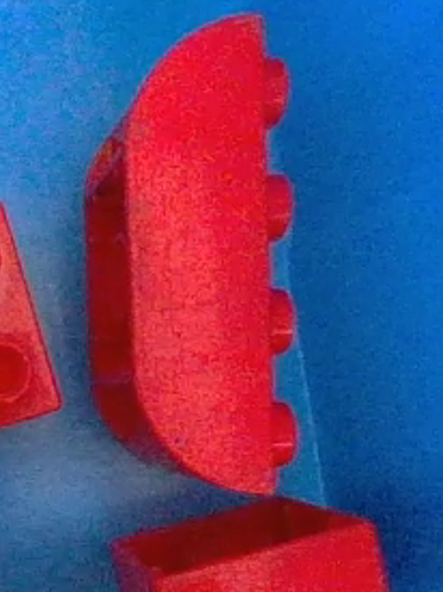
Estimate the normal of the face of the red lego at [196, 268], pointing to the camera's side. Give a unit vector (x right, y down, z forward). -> [0.30, -0.12, -0.95]
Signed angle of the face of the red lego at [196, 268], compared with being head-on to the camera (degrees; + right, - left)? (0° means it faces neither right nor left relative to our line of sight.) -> 16
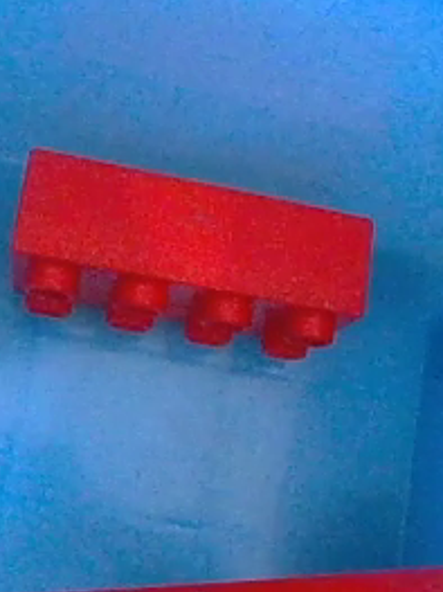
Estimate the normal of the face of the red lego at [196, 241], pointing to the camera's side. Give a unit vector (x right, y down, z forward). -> [0.20, -0.14, -0.97]
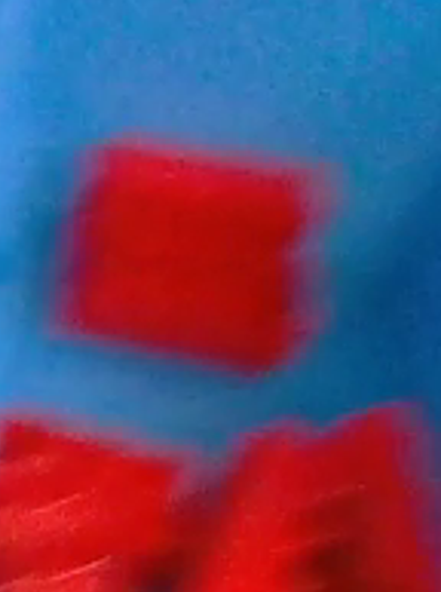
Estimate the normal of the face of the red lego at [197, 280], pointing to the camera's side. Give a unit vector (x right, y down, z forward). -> [0.26, -0.04, -0.96]
